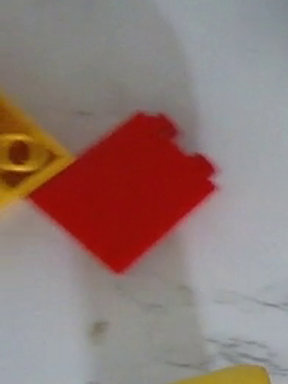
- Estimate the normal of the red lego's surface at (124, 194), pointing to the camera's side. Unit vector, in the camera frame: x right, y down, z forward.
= x=0.10, y=-0.05, z=-0.99
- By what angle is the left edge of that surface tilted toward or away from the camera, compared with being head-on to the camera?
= 4 degrees toward
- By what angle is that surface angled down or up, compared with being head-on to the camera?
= 3 degrees up
